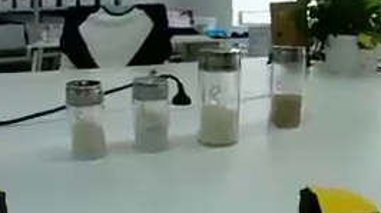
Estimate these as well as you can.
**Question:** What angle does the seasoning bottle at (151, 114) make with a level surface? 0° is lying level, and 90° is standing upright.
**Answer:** 88 degrees

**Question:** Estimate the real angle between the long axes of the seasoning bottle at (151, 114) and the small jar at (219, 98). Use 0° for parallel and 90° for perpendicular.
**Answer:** 2 degrees

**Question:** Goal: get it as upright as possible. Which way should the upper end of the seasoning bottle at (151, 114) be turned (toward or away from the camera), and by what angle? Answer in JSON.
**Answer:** {"turn": "toward", "degrees": 2}

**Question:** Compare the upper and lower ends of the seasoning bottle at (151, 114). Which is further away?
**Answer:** the lower end

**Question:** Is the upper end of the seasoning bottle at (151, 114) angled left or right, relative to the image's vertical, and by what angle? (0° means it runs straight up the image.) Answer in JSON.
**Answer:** {"direction": "none", "degrees": 0}

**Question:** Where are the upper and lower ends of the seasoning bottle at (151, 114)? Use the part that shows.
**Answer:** (151, 76) and (151, 152)

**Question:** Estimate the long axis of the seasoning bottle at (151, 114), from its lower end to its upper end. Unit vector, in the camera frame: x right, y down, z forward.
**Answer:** x=0.02, y=-0.97, z=-0.24

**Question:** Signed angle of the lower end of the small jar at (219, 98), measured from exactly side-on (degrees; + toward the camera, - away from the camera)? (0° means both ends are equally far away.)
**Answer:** -15

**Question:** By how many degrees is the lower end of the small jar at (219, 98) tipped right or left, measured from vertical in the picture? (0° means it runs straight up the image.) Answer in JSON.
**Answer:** {"direction": "left", "degrees": 1}

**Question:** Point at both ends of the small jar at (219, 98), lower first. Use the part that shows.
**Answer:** (218, 145) and (220, 50)

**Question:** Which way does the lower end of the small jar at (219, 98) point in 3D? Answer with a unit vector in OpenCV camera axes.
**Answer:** x=0.00, y=0.96, z=0.28

